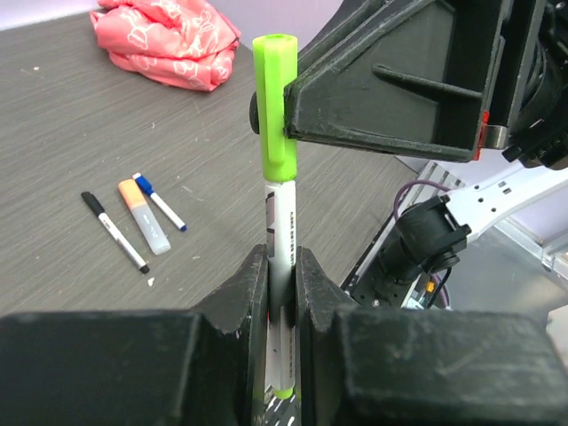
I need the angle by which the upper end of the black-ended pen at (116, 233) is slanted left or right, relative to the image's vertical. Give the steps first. Ends: upper (83, 192); lower (147, 272)
Result: 38° left
